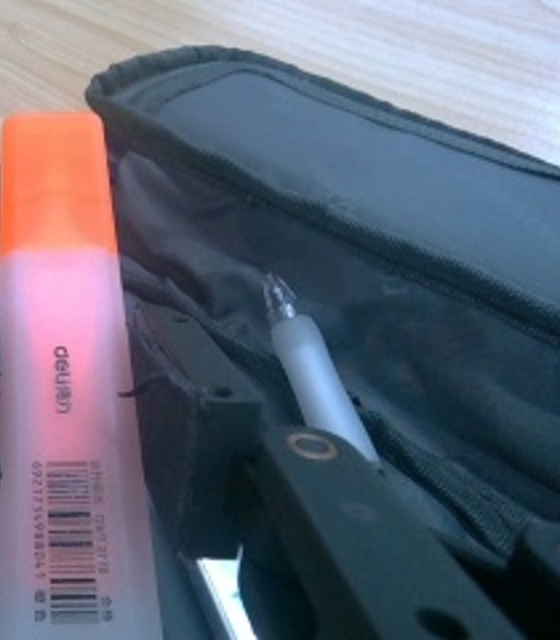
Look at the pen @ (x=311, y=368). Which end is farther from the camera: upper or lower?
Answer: upper
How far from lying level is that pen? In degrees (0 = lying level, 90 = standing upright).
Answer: 1°
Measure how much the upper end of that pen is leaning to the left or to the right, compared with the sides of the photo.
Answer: 27° left
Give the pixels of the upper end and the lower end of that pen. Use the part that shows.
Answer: (x=264, y=276) and (x=363, y=469)
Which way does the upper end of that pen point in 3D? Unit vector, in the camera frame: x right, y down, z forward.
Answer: (-0.38, -0.82, 0.43)
